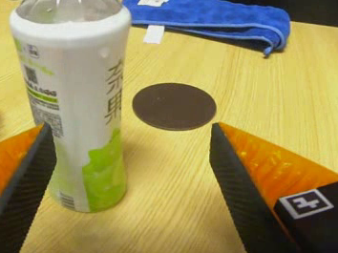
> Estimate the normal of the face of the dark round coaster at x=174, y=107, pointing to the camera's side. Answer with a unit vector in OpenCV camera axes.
x=0.05, y=-0.70, z=-0.71
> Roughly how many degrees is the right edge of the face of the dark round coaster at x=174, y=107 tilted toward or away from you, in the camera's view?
5° away.
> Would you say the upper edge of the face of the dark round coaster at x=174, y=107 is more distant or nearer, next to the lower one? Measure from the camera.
More distant.
